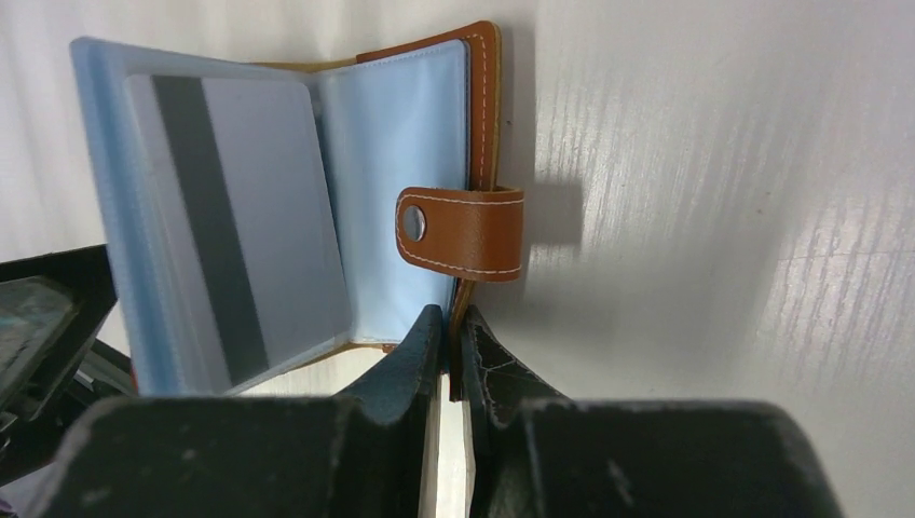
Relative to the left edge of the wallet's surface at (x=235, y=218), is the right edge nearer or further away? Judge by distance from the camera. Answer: Further away.
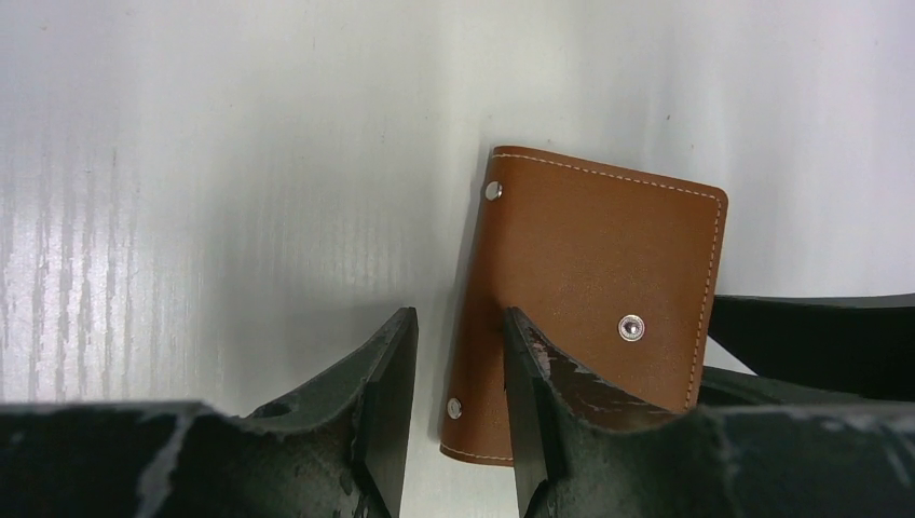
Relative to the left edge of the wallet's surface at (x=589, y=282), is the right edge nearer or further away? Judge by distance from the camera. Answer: Further away.
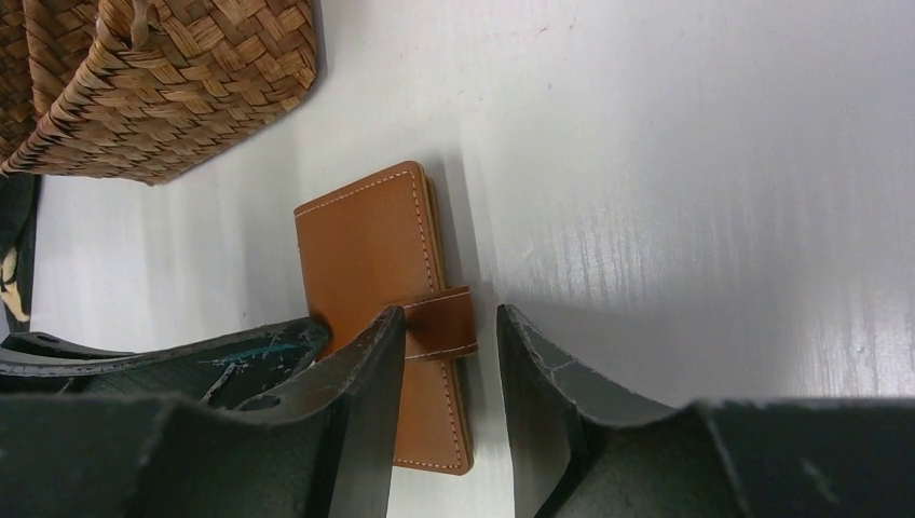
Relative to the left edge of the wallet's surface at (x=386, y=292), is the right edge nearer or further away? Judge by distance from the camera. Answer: Nearer.
